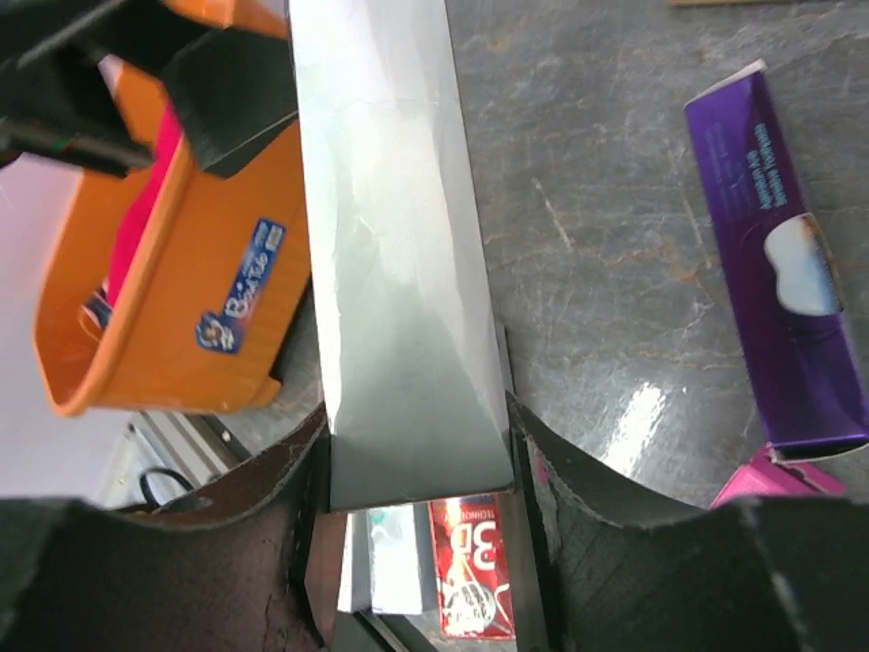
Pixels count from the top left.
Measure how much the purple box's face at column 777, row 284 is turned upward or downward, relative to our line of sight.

upward by 14°

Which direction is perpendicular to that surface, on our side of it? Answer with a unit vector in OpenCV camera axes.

x=-0.61, y=-0.19, z=-0.77

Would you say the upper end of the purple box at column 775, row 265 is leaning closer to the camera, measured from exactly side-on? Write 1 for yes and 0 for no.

0

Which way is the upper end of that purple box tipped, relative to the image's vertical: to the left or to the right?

to the left

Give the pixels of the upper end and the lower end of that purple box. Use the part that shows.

column 723, row 77 and column 828, row 459

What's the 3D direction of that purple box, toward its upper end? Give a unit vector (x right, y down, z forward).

x=-0.07, y=-0.96, z=0.28

